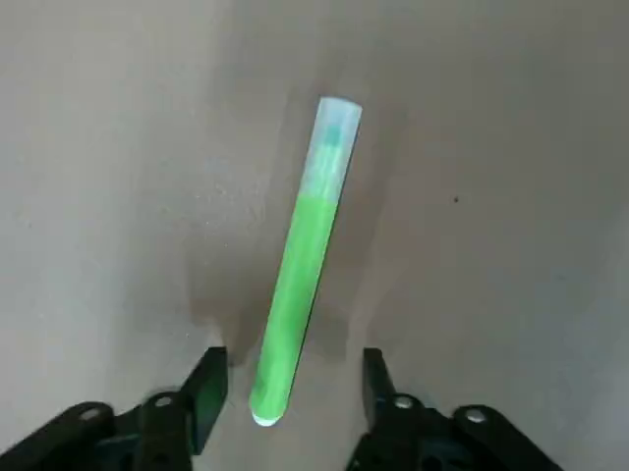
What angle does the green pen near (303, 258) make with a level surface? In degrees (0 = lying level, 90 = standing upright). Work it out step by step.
Ends: upper (343, 99); lower (261, 425)
Axis, lower to upper (right, down, forward): (0.24, -0.96, -0.12)
Up: (0.01, 0.21, -0.98)
Result: 5°.
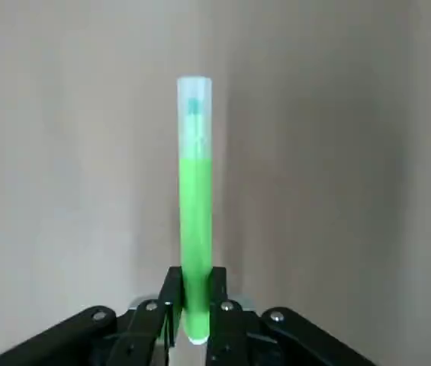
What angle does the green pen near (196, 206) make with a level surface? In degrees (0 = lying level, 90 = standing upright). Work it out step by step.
Ends: lower (197, 344); upper (195, 76)
Axis, upper to lower (right, down, forward): (0.00, 1.00, 0.10)
Up: (0.00, 0.03, -1.00)
Result: 4°.
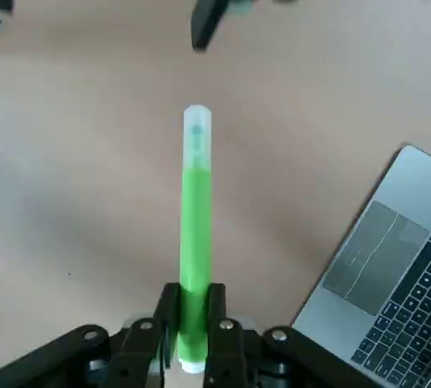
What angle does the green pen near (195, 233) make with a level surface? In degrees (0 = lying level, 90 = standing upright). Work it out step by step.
Ends: upper (199, 105); lower (191, 373)
Axis, lower to upper (right, down, forward): (0.02, -0.99, 0.10)
Up: (-0.07, 0.06, -1.00)
Result: 9°.
